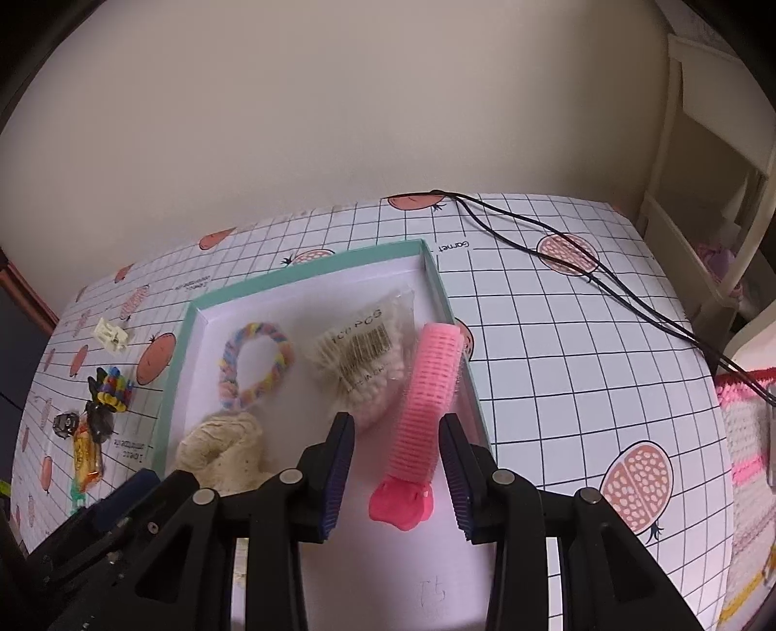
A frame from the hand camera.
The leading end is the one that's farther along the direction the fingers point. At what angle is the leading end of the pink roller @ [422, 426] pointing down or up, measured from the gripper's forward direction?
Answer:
55° up.
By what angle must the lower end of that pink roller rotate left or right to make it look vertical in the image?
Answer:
Turn it 14° right.
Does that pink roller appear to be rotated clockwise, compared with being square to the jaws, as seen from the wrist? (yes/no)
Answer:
Yes.
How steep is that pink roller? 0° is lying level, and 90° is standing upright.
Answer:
10°.
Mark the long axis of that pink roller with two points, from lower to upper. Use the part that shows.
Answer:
[394, 528] and [445, 323]
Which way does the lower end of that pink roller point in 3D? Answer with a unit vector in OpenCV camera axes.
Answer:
[-0.26, 0.87, -0.41]
